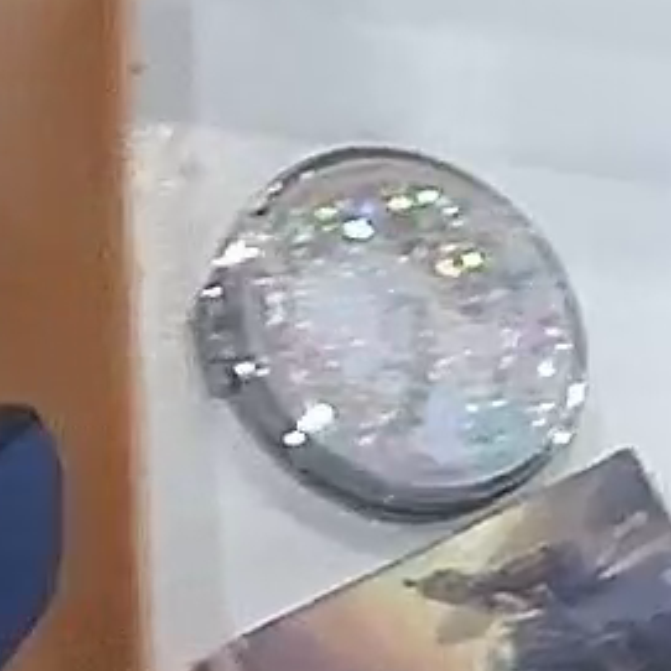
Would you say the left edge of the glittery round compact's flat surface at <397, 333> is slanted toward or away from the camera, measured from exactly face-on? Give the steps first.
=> Normal (right, down, forward): x=0.33, y=-0.37, z=-0.87
Result: toward the camera
